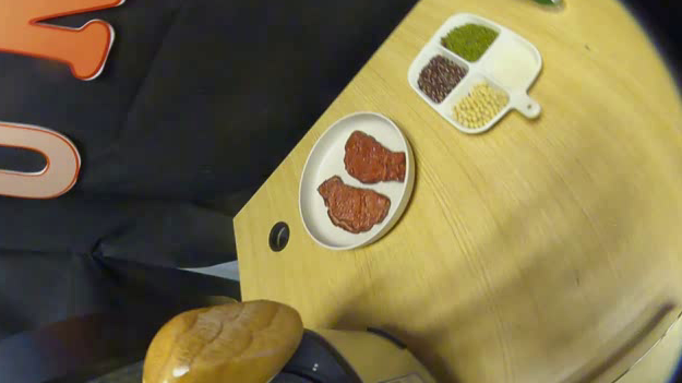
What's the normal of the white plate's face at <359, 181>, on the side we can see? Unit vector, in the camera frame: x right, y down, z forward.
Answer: x=-0.73, y=-0.26, z=-0.64
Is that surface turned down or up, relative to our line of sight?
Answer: Up.
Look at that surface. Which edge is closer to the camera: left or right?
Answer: Right.
